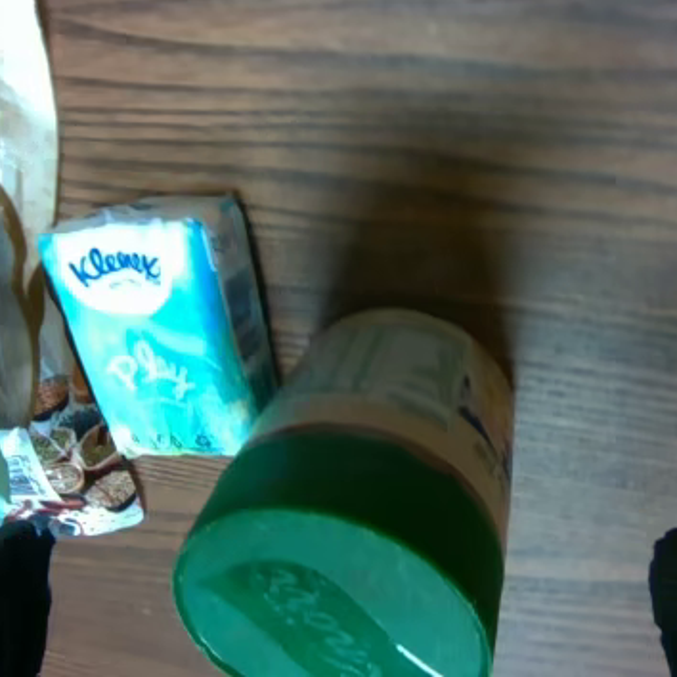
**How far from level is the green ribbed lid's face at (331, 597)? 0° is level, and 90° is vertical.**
1°

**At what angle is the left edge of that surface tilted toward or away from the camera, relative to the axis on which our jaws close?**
away by 13°

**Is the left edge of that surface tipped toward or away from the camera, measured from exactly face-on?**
away

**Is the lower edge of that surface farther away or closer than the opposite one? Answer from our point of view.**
farther away

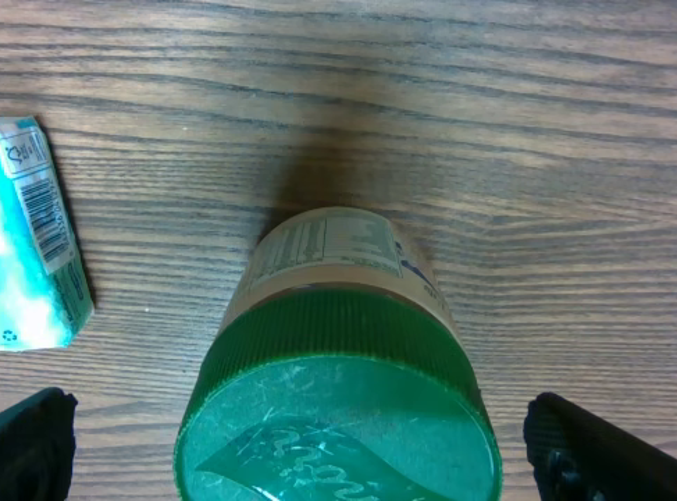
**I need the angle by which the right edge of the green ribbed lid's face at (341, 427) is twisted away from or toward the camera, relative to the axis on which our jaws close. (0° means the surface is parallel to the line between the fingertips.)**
toward by 4°

